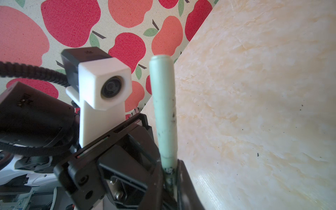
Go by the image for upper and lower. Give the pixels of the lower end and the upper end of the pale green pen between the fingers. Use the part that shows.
<172, 196> and <160, 55>
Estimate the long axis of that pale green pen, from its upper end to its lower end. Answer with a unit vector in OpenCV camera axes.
[0.07, 0.91, 0.41]
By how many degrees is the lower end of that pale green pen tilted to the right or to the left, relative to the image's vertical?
5° to the right
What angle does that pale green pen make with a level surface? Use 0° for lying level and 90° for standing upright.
40°
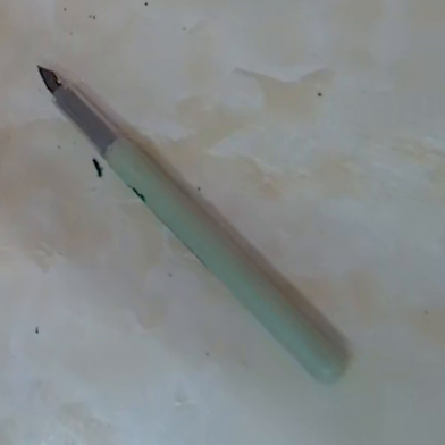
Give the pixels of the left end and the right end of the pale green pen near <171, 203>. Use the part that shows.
<37, 70> and <342, 373>
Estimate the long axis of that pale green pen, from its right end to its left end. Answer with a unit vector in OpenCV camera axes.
[-0.72, -0.67, 0.21]
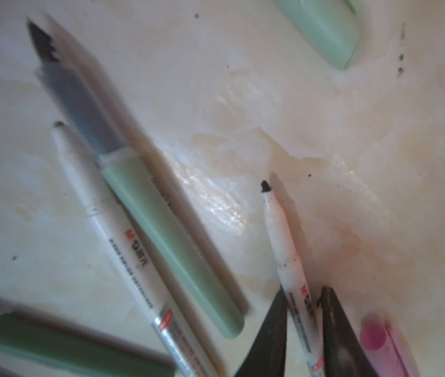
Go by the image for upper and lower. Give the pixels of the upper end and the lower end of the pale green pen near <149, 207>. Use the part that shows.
<23, 22> and <237, 335>
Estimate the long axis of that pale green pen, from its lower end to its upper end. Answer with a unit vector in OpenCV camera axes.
[-0.49, -0.86, -0.13]
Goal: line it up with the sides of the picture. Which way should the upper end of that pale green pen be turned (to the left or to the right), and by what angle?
turn it 34° to the right
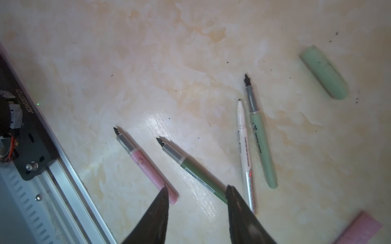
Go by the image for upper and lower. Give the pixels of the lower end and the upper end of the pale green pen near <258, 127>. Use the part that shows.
<273, 189> and <245, 73>
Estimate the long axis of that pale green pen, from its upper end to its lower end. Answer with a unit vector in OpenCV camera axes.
[0.25, 0.97, 0.04]
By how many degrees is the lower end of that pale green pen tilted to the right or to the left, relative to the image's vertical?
14° to the right
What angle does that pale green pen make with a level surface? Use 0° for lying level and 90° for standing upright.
0°
